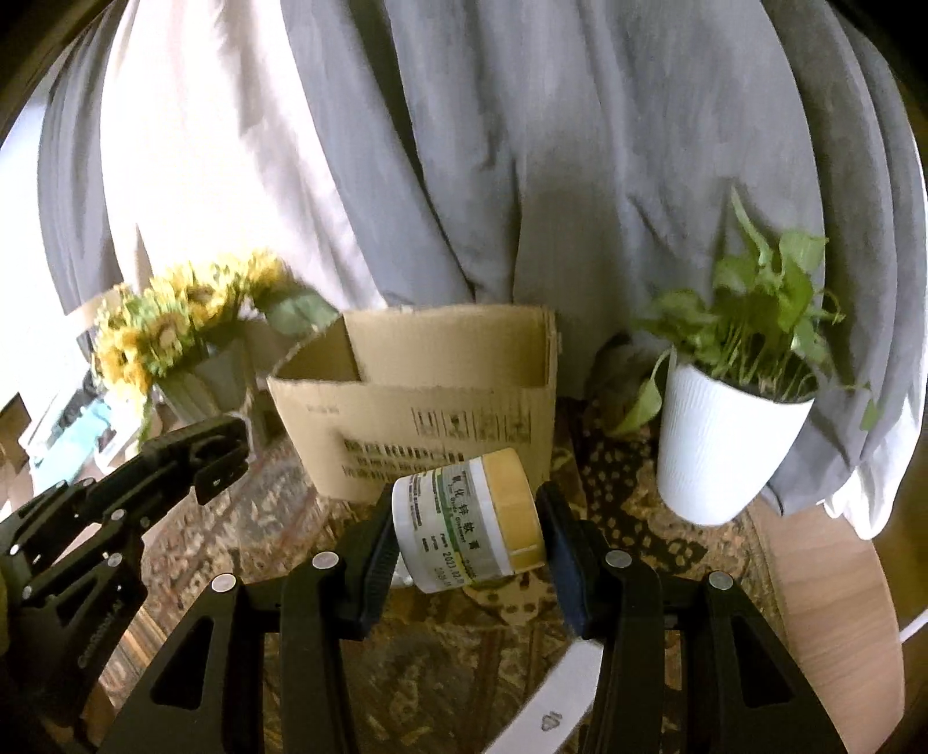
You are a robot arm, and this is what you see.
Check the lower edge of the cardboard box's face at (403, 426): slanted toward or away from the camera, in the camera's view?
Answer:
Away.
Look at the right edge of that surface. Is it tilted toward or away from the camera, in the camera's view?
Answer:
Toward.
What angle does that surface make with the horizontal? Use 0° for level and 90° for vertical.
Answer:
88 degrees.
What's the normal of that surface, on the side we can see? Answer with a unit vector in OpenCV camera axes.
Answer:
[-0.21, 0.54, -0.81]
